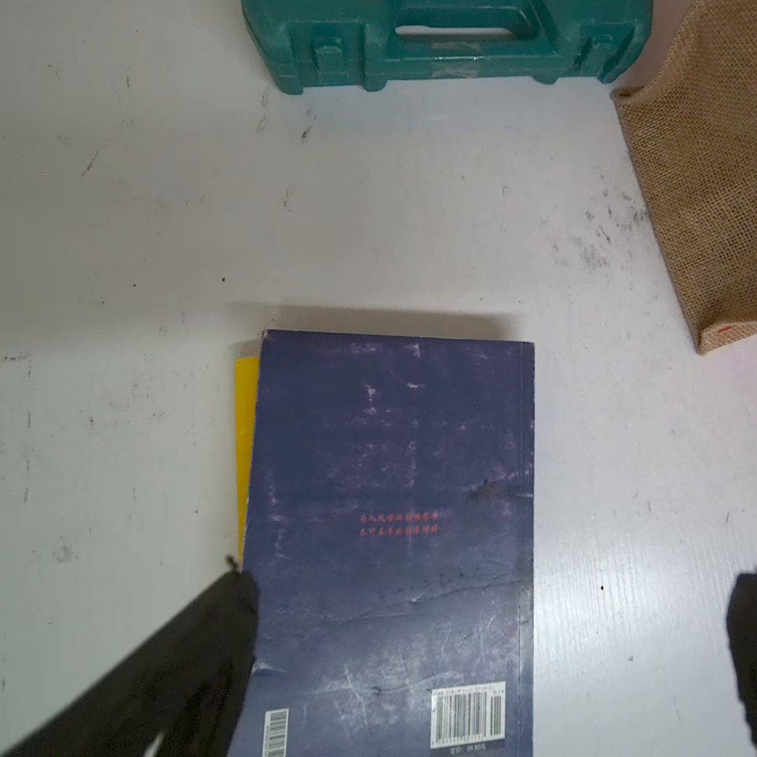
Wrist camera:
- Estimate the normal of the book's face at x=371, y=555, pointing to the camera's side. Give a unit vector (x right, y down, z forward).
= x=0.01, y=-0.06, z=-1.00
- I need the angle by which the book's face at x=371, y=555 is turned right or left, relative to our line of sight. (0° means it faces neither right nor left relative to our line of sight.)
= Right by 1°.
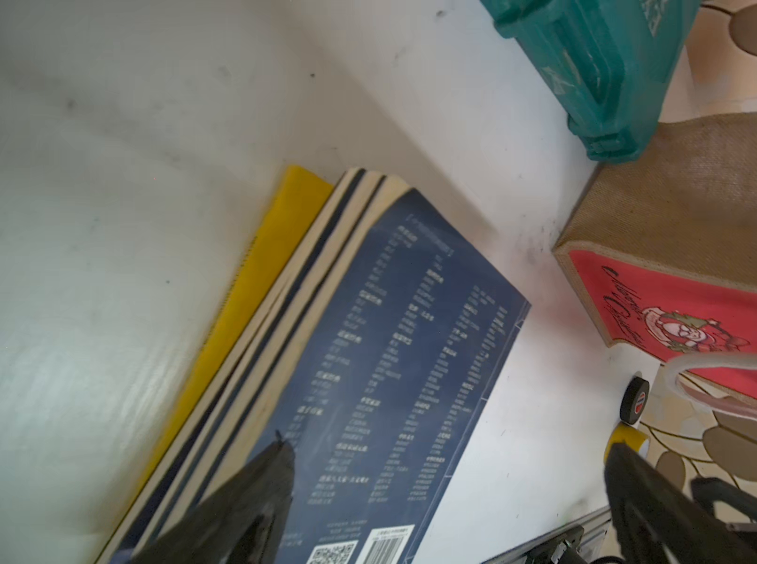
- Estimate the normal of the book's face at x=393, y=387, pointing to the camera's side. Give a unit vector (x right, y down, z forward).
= x=0.46, y=0.27, z=-0.85
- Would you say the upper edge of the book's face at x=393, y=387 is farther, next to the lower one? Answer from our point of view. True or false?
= False.
